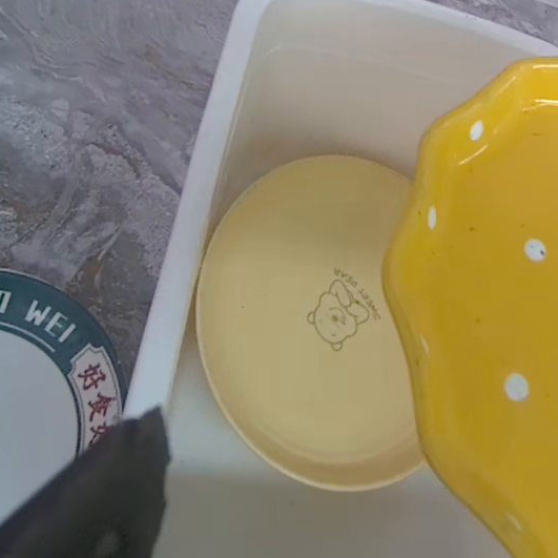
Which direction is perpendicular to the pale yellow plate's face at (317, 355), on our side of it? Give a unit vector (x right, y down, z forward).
(0.29, -0.26, -0.92)
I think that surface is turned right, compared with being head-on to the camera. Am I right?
Yes.
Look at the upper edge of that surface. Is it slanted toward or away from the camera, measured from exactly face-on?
Away from the camera.
